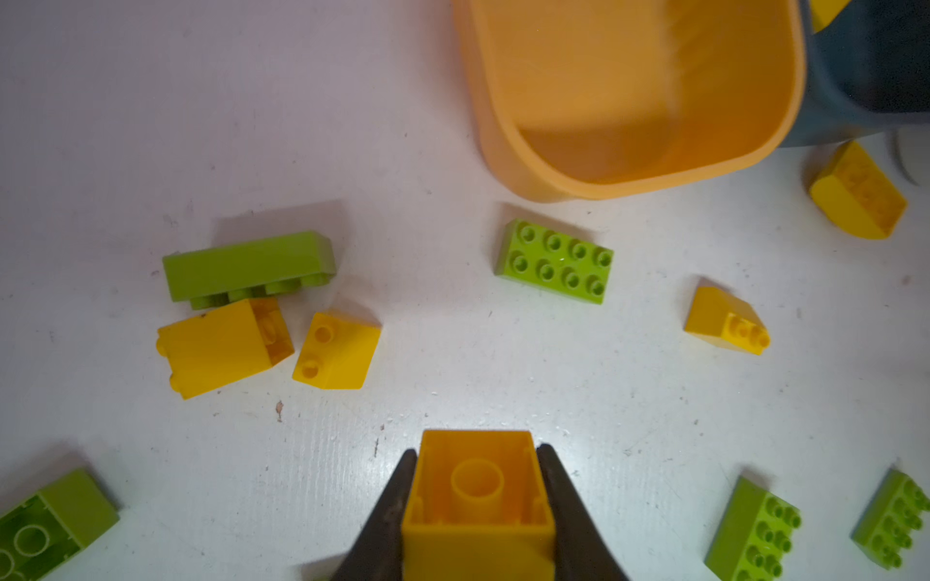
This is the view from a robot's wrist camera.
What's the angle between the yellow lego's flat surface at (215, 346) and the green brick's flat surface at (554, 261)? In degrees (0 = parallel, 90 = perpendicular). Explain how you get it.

Normal (right, down, forward): [0.16, 0.02, -0.99]
Other normal: [0.18, -0.01, -0.98]
Result: 2°.

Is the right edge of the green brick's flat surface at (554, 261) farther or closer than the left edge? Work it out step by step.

Normal (right, down, forward): [0.18, -0.01, -0.98]
Result: Farther.

